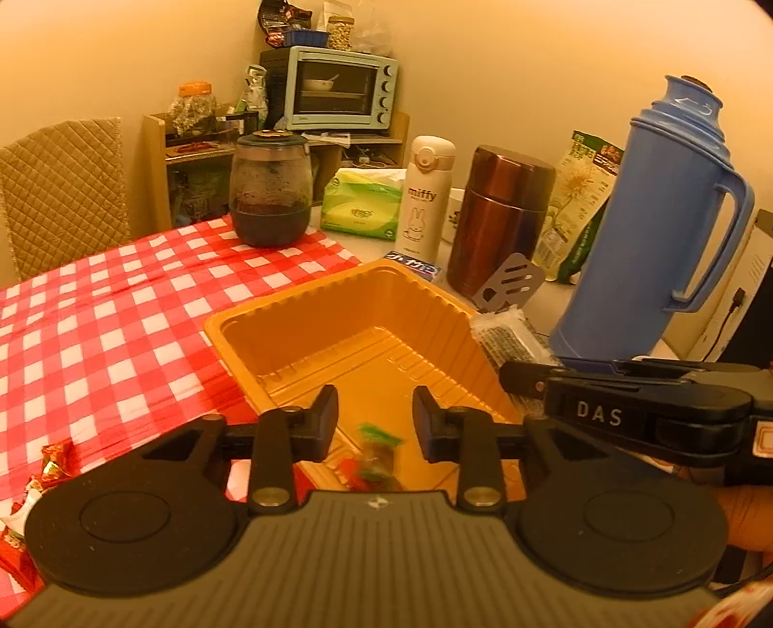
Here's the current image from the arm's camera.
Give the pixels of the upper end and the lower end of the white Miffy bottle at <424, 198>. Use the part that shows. <432, 136> and <415, 260>
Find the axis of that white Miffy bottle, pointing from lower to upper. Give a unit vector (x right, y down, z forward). (0.09, -0.81, -0.58)
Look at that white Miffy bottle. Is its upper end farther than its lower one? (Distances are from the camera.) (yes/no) no
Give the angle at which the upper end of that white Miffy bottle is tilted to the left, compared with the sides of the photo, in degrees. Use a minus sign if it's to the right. -8
